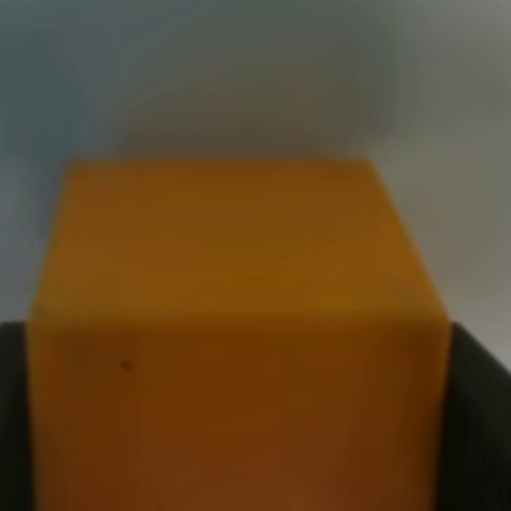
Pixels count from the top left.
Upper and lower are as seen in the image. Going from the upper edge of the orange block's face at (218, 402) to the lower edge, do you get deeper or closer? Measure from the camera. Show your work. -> Normal (right, down, forward): [0.12, 0.27, -0.96]
Result: Deeper.
